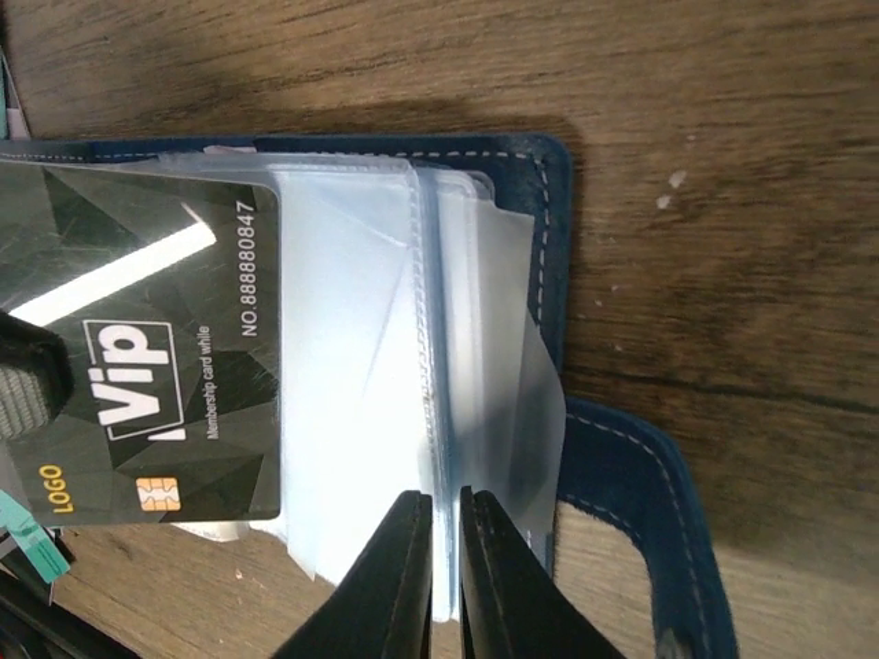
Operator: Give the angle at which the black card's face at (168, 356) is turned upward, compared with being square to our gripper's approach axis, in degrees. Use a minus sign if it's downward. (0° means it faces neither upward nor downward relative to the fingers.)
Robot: -4
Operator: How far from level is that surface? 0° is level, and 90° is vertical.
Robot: 33 degrees
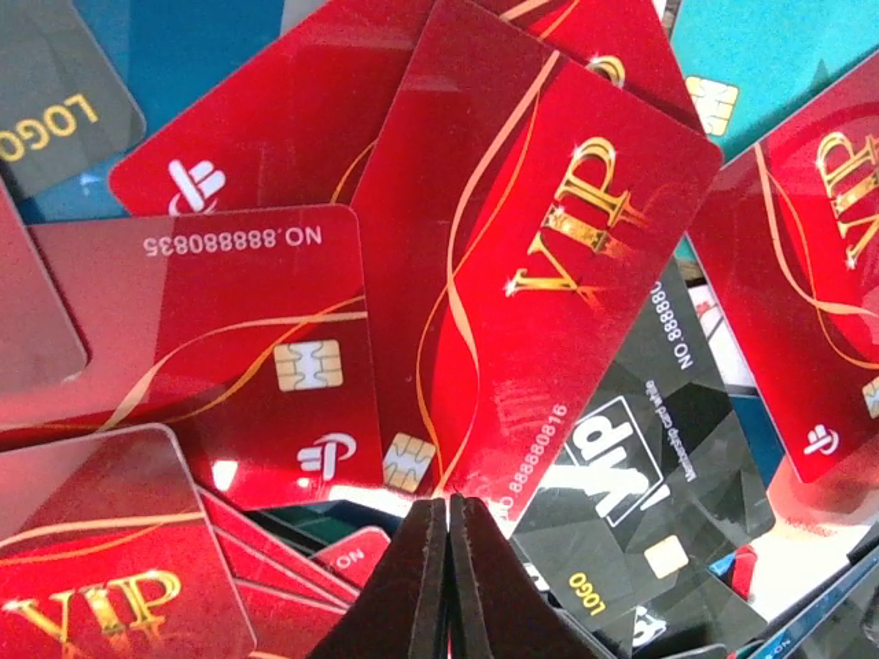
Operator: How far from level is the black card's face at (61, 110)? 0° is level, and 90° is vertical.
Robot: 3 degrees
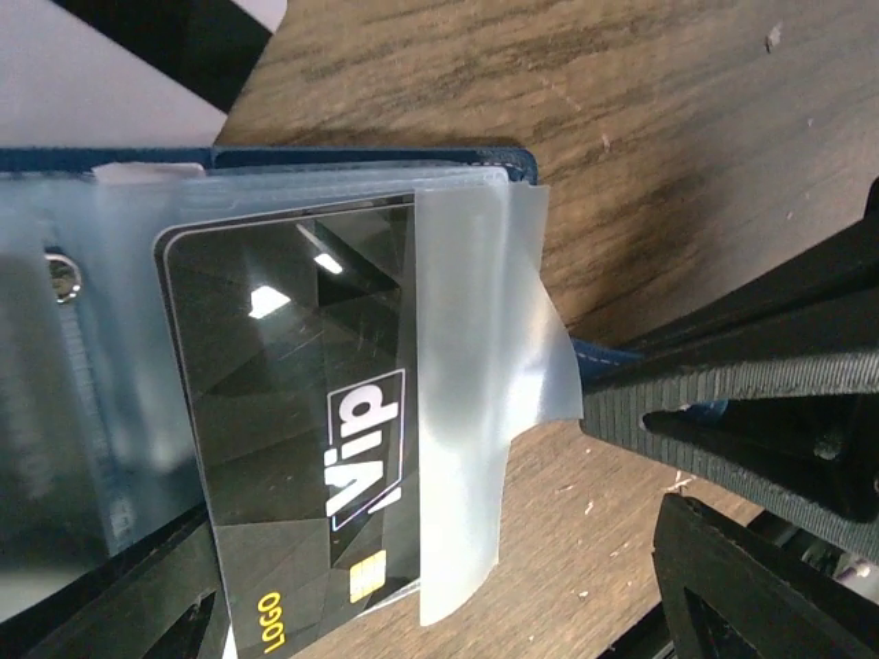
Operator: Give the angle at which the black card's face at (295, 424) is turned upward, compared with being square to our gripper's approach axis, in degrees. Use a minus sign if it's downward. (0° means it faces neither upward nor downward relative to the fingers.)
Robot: -3
